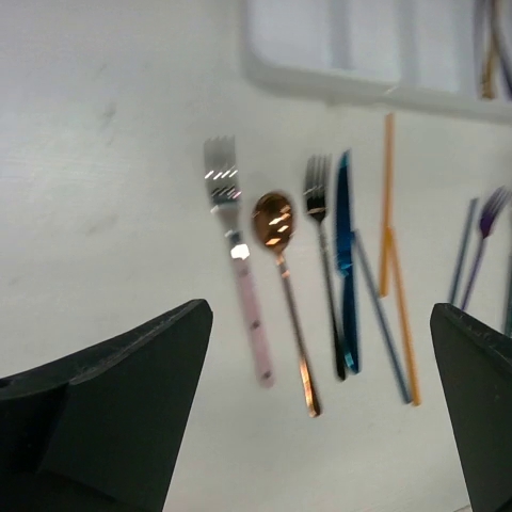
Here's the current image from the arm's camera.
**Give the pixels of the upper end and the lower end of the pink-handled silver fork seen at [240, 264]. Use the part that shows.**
[213, 139] and [268, 387]

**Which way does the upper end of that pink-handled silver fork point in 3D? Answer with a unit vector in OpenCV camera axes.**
(-0.21, -0.98, -0.01)

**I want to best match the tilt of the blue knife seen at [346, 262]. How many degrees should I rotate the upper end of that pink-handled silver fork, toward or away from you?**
Turn it away from me by 2°.

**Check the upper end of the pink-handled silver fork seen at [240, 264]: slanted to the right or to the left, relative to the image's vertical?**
To the left.

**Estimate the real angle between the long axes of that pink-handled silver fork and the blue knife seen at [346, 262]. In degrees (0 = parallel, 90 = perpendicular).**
10°.

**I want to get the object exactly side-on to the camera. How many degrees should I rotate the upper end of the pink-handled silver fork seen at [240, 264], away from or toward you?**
Turn it away from me by 1°.

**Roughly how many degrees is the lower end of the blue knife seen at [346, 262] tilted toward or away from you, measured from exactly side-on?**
0°.

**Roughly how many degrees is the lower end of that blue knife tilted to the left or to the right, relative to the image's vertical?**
To the right by 3°.

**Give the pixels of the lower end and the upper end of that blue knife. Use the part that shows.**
[352, 373] and [340, 151]

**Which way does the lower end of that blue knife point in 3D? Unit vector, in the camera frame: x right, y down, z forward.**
(0.05, 1.00, -0.03)

